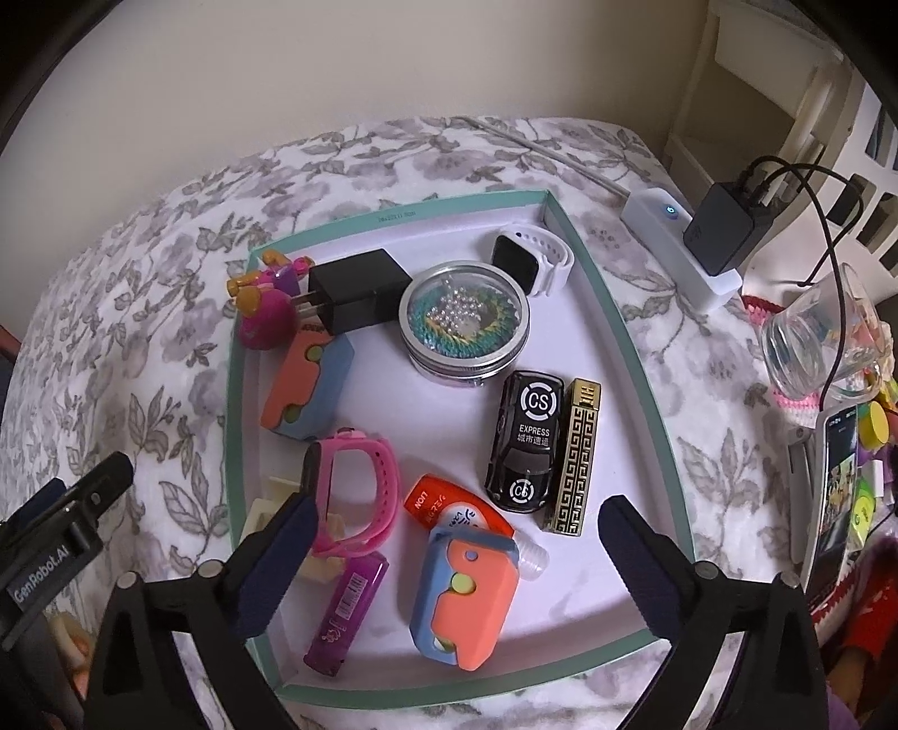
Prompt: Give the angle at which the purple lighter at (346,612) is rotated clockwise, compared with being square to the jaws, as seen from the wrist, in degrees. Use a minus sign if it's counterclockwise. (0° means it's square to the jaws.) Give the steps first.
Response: Ends: upper (373,550); lower (318,673)
Axis, lower to upper (right, down, forward): [0.40, -0.84, 0.36]
Fingers: [0.02, -0.17, 0.99]
Result: 27

